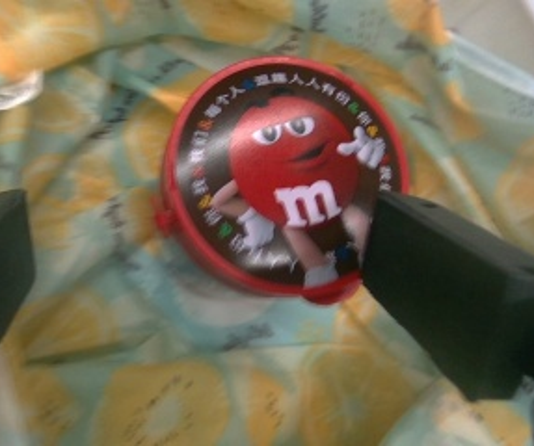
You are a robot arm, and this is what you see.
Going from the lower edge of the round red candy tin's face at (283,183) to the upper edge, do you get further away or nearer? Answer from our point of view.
Further away.
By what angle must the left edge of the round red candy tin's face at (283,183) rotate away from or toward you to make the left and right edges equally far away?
Turn it 23° away from me.
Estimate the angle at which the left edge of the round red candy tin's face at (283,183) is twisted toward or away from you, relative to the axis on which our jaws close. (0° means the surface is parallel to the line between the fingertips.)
7° toward me.
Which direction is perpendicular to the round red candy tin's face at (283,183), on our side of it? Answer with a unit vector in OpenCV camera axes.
(0.34, -0.22, -0.91)
